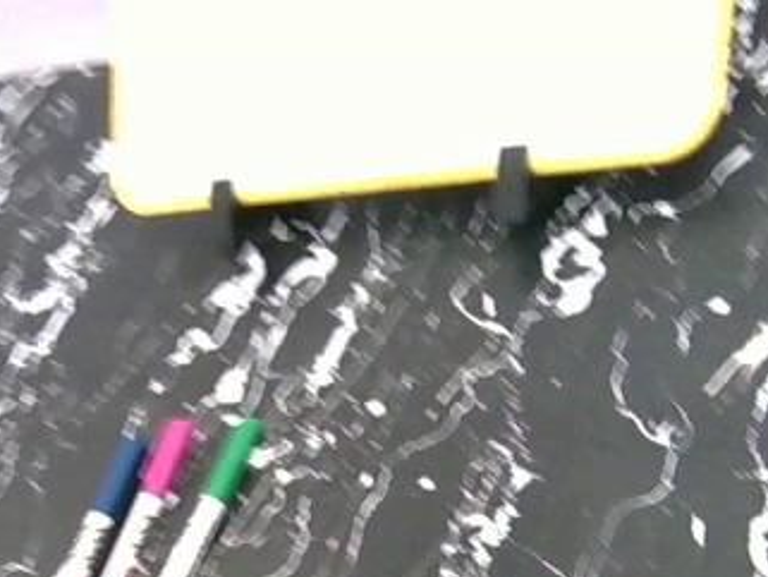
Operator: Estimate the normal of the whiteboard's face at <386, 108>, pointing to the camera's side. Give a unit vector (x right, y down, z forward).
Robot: x=-0.42, y=-0.20, z=-0.89
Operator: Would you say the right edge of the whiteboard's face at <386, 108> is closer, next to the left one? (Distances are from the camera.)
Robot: Yes.
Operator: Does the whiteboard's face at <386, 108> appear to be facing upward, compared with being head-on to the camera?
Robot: Yes.
